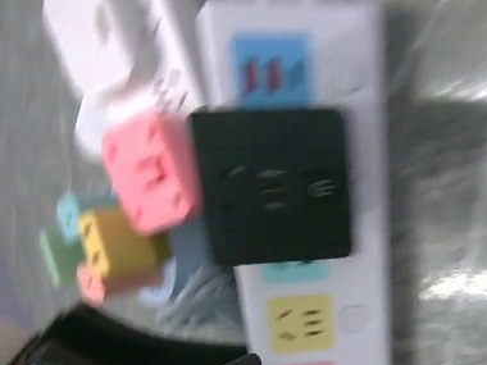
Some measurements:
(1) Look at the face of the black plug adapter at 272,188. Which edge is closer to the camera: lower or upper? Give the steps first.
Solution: Normal (right, down, forward): x=-0.04, y=0.14, z=-0.99
Result: upper
